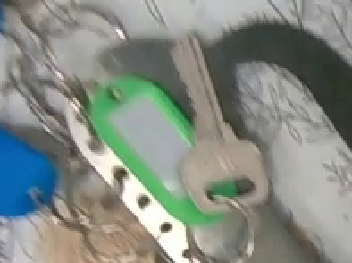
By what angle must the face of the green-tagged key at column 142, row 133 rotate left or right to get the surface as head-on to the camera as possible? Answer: turn it 2° right
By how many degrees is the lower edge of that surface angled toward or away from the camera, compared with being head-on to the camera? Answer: 2° away
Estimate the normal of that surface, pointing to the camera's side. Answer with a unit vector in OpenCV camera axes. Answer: [0.00, 0.03, -1.00]
